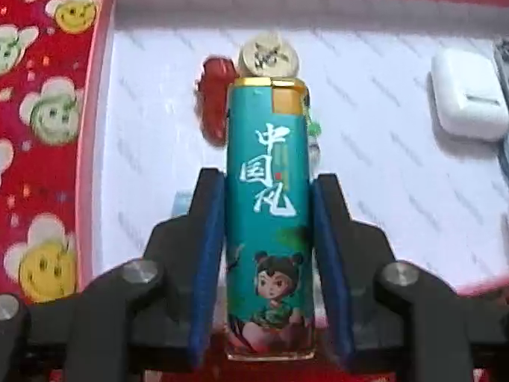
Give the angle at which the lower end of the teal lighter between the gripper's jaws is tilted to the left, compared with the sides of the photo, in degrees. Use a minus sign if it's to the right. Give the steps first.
Ends: lower (273, 360); upper (260, 77)
Result: -3
